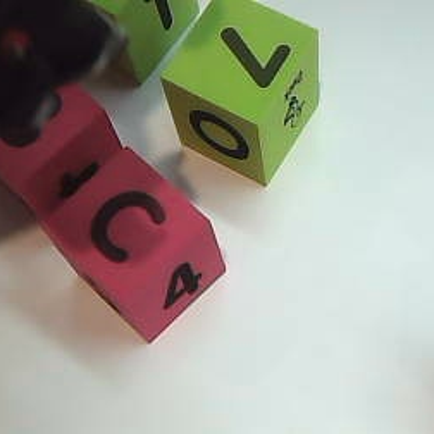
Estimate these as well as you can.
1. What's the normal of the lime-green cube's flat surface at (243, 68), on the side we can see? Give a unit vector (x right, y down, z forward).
(-0.13, -0.44, -0.89)
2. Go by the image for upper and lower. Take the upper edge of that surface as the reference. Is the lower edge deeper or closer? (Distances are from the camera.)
closer
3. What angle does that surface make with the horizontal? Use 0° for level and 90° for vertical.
1 degree
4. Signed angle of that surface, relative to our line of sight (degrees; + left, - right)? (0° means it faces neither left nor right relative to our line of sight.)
7
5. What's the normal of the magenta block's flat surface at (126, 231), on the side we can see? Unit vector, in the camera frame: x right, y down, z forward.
(-0.14, -0.45, -0.88)
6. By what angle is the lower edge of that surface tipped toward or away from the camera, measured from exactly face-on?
toward by 27 degrees
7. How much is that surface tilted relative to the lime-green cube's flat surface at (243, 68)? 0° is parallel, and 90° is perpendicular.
1 degree
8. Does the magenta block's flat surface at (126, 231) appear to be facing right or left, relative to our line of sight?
left
